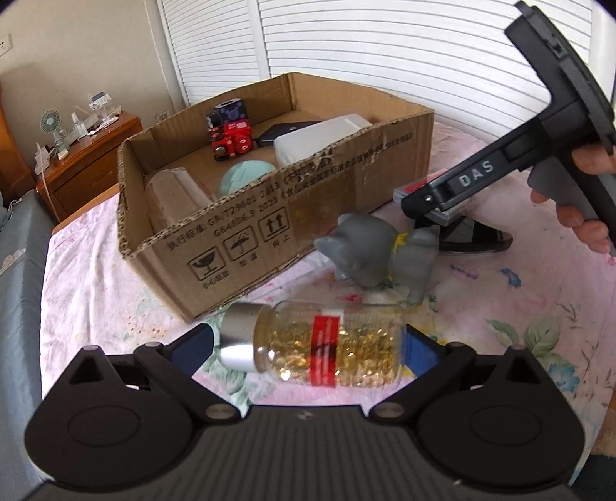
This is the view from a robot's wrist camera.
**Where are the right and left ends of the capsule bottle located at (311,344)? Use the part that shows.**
(403,350) and (220,332)

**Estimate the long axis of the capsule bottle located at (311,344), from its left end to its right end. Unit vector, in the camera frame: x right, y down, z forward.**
x=0.98, y=0.03, z=-0.22

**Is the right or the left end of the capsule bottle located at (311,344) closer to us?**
the right end

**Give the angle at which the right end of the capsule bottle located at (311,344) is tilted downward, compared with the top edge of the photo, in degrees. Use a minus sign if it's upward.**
6

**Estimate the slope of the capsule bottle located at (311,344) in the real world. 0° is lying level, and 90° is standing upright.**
2°

